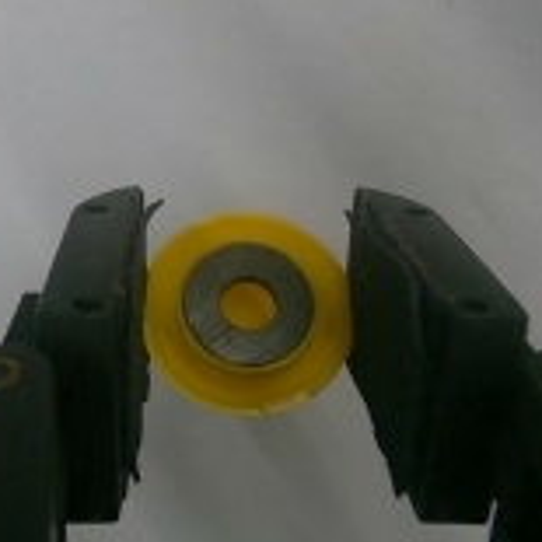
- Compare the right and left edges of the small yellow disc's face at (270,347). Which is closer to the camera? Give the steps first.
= Normal (right, down, forward): x=0.19, y=-0.07, z=-0.98
Result: left
